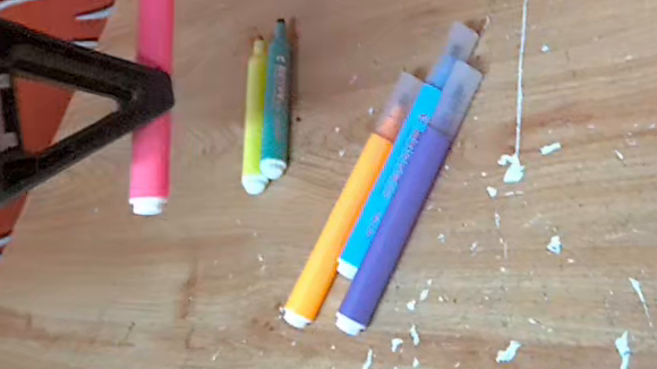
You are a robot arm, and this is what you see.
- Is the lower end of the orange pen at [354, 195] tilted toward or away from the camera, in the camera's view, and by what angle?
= 2 deg toward
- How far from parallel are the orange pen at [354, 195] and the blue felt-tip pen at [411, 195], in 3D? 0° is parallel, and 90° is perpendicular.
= 1 deg
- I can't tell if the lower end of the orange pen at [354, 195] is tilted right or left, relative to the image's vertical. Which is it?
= left
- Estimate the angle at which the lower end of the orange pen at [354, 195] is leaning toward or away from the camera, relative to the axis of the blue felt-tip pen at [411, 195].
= 1 deg away
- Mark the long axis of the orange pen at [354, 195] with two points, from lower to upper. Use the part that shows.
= [292, 325] and [411, 75]
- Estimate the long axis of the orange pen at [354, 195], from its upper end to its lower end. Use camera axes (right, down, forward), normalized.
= (-0.45, 0.89, -0.03)
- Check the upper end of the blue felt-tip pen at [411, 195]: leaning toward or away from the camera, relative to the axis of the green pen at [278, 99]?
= toward
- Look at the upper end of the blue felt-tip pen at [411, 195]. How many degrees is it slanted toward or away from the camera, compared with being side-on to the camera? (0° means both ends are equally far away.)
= 4 deg away
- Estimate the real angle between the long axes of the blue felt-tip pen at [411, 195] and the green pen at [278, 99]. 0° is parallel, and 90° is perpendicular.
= 41 deg
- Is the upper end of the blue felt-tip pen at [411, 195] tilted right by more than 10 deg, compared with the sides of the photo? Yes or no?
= yes
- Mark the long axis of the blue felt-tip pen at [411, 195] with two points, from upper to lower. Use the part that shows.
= [470, 65] and [347, 333]
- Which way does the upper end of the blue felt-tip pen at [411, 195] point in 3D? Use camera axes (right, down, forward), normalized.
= (0.45, -0.89, 0.04)
